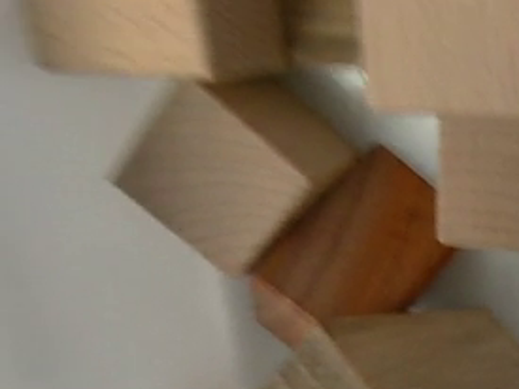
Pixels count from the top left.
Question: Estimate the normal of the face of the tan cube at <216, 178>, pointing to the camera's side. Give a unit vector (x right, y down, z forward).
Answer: [-0.54, 0.25, -0.81]

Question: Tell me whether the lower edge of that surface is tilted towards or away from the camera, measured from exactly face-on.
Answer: Away.

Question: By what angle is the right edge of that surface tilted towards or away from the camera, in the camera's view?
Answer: 36° towards.

